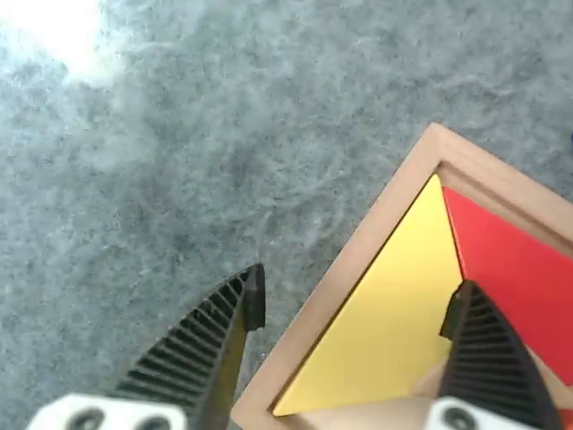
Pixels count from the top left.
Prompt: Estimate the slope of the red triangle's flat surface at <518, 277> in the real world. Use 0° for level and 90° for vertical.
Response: 1 deg.

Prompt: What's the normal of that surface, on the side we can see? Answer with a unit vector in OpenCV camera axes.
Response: (-0.15, -0.10, -0.98)

